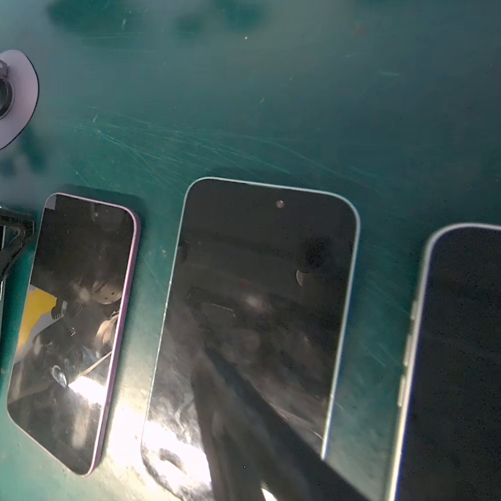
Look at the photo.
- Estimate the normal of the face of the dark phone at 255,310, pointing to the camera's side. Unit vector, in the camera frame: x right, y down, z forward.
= (-0.12, -0.01, -0.99)
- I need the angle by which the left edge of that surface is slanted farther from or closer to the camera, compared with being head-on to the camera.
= 7 degrees farther from the camera
